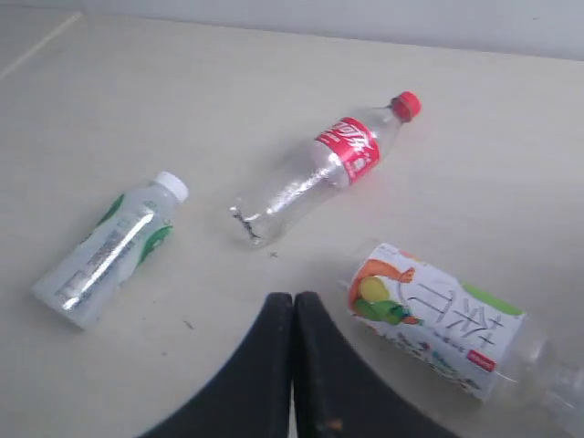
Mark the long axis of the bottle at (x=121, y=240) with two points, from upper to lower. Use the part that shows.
(x=175, y=176) and (x=60, y=313)
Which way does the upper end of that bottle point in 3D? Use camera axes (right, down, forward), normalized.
x=0.48, y=-0.77, z=0.43
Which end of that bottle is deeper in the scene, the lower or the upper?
upper
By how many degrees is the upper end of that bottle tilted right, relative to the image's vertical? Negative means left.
40
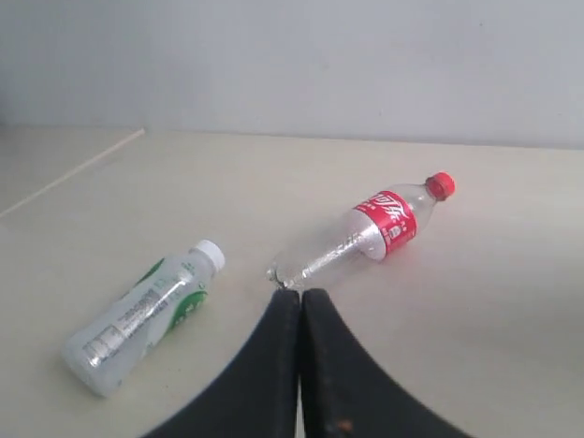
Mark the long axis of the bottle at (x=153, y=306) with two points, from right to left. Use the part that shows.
(x=217, y=245) and (x=79, y=377)
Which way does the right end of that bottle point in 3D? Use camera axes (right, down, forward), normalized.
x=0.56, y=-0.59, z=0.58
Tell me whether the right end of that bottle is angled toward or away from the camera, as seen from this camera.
away
